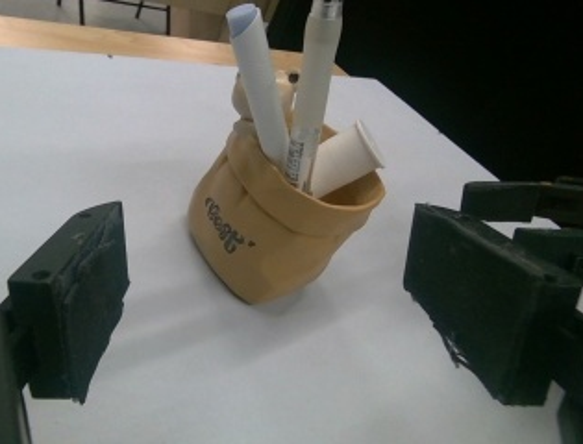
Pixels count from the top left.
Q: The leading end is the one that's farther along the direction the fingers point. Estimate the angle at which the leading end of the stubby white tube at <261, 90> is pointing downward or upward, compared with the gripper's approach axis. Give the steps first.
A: Ends: lower <281, 167>; upper <239, 5>
Axis, upper to lower (right, down, forward): [0.17, 0.65, 0.74]
Fingers: [-0.15, -0.30, 0.94]
Result: 61° down.
